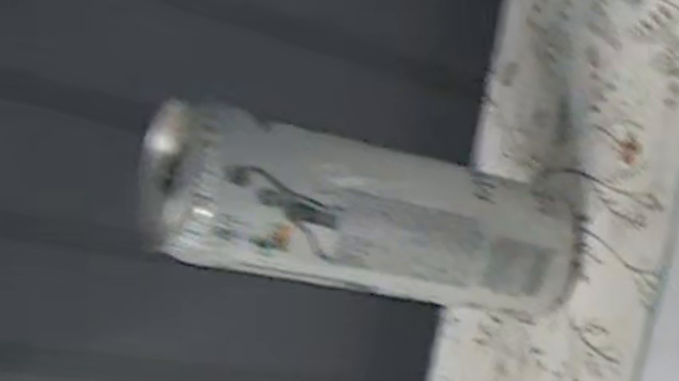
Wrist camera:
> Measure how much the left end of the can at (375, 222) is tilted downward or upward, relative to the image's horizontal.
12° upward
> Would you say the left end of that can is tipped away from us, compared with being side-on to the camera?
nope
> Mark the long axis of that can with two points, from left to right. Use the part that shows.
(137, 171) and (574, 265)
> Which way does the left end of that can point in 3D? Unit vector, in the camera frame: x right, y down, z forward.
x=-0.94, y=-0.20, z=-0.29
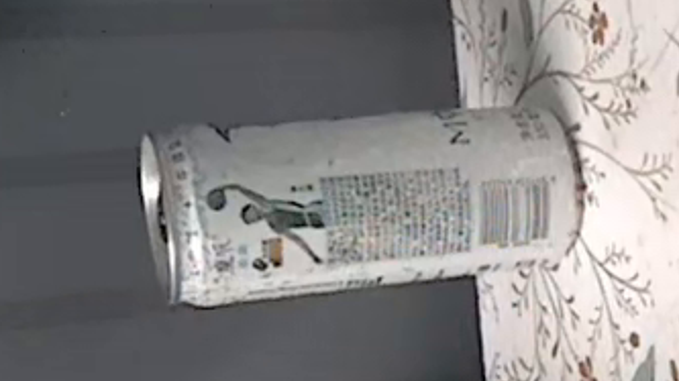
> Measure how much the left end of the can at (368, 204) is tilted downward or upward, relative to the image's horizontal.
5° downward
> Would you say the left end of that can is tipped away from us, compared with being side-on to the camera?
nope
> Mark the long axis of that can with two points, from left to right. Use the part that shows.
(144, 222) and (578, 187)
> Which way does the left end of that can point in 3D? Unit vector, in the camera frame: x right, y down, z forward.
x=-0.96, y=0.09, z=-0.25
